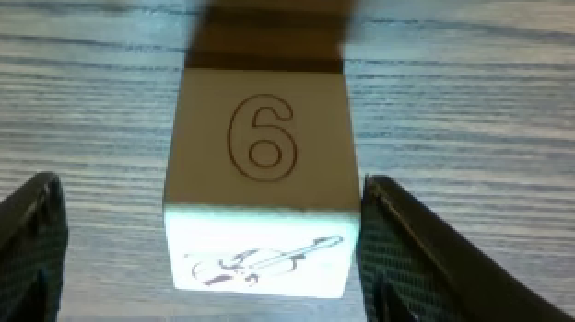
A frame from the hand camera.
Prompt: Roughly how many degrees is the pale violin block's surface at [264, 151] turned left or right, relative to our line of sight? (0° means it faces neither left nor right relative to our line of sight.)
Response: 3 degrees right

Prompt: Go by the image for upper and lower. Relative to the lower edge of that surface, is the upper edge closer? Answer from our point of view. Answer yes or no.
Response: No

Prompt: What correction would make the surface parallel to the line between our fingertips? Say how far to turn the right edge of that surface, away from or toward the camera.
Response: Turn it 1 degree away from the camera

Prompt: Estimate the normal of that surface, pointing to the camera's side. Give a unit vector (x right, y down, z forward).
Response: [0.08, -0.54, -0.84]

